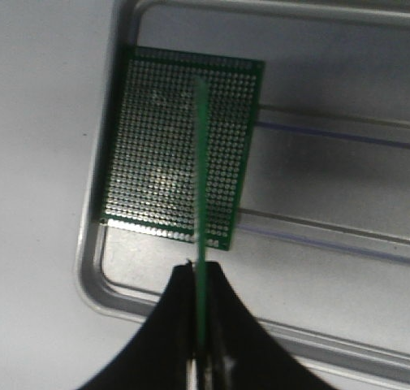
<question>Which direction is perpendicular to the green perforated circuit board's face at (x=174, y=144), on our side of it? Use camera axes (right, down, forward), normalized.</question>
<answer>x=-0.16, y=0.08, z=-0.98</answer>
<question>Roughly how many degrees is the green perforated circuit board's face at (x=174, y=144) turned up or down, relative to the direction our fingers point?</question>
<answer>17° up.</answer>
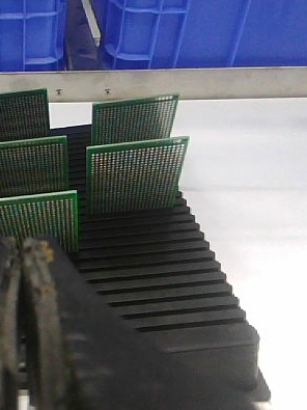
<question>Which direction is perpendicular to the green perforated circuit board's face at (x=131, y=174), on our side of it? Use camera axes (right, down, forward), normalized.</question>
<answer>x=0.25, y=0.81, z=-0.52</answer>
